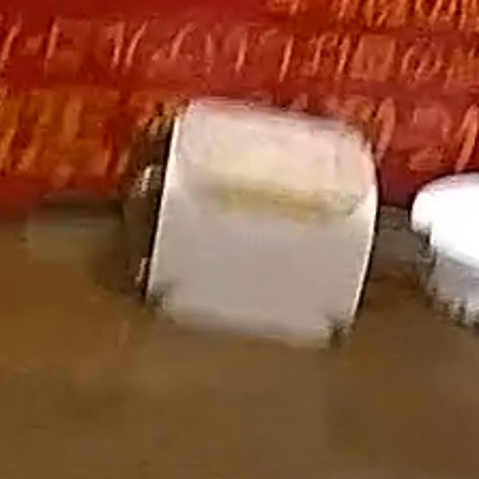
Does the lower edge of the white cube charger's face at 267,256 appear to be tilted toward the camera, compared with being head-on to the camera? no
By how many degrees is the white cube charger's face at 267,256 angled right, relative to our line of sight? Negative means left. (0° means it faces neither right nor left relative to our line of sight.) 0
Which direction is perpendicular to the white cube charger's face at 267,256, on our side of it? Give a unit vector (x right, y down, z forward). x=-0.02, y=0.38, z=-0.92
